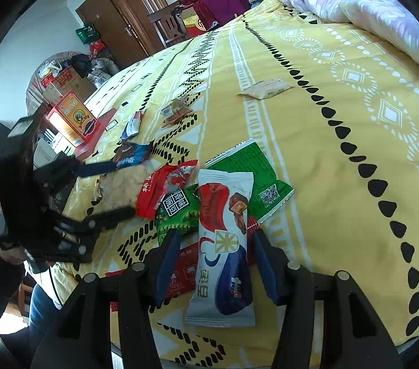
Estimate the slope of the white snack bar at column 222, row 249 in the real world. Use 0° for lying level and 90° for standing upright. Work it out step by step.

Ends: lower column 219, row 327; upper column 223, row 169
Axis, upper to lower (right, down, forward): [-0.05, 0.87, -0.48]
Up: [-0.40, -0.50, -0.77]
Result: 3°.

